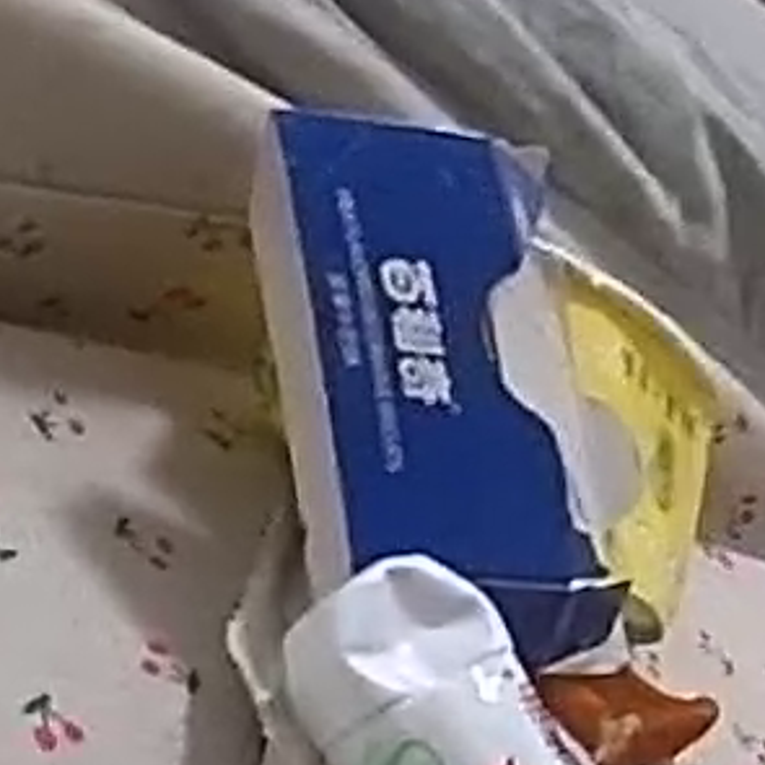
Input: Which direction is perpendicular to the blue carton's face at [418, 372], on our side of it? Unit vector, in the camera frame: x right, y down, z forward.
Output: [0.44, -0.29, -0.85]
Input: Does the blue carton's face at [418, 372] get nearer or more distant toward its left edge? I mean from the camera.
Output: nearer
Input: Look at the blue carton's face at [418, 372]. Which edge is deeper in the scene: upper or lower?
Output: the upper edge
